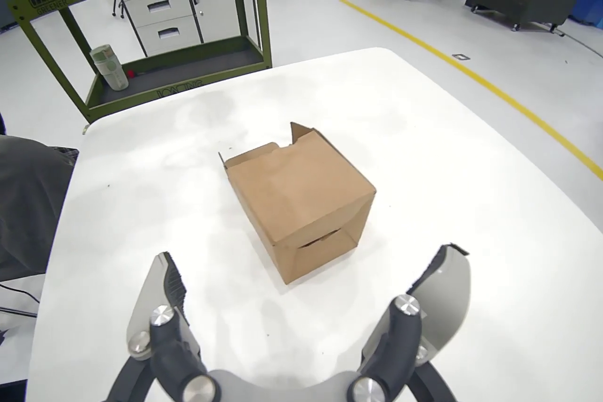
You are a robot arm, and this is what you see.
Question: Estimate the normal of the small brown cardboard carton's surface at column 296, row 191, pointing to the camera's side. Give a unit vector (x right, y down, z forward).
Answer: (-0.08, -0.59, -0.81)

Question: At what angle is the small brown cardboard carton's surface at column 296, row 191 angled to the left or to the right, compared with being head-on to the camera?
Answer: 7 degrees left

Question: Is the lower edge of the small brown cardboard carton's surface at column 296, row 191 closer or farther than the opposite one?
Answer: closer

